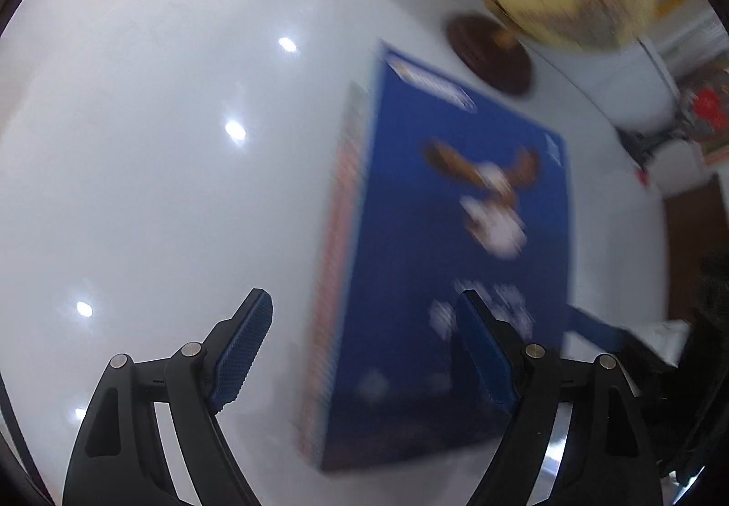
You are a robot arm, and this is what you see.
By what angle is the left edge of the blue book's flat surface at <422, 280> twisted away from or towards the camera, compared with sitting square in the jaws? 15° towards
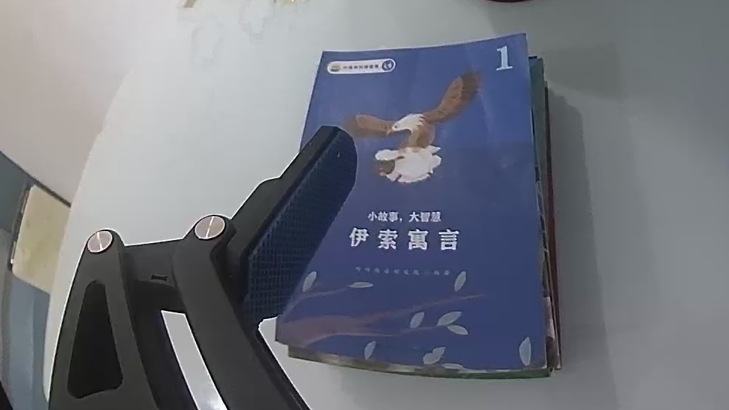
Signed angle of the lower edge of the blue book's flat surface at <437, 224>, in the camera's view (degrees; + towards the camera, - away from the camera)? 17
